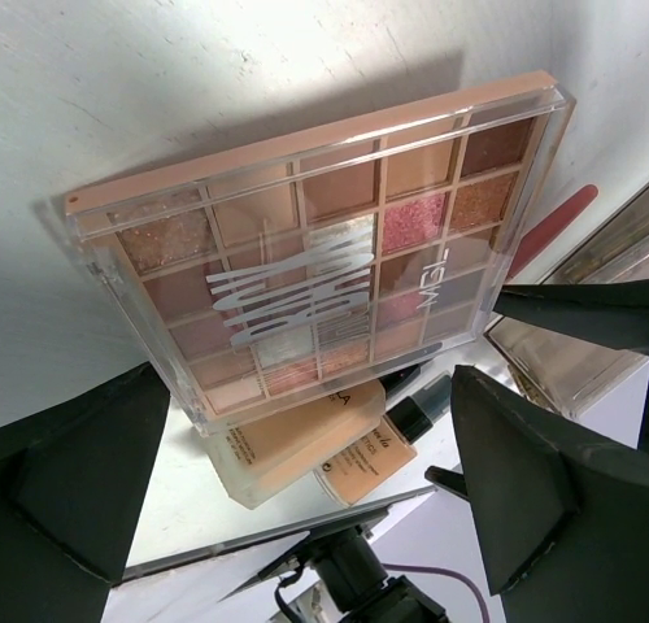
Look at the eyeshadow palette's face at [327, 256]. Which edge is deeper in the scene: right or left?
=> the right edge
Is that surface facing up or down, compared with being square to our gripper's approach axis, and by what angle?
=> 2° down
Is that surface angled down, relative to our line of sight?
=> yes
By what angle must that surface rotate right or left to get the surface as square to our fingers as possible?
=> turn it 23° left
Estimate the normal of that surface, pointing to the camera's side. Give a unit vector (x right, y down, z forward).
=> x=0.39, y=0.73, z=-0.57
